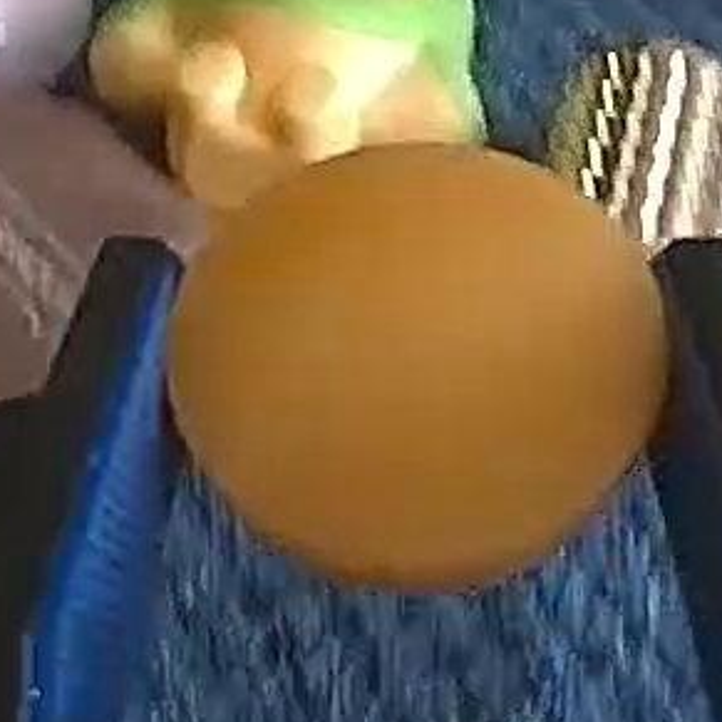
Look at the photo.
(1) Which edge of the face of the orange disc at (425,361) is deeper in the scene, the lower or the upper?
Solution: The upper edge.
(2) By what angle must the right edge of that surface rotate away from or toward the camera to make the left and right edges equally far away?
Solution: Turn it 4 degrees away from the camera.
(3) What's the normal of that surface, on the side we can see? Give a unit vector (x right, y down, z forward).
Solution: [-0.10, -0.35, -0.93]
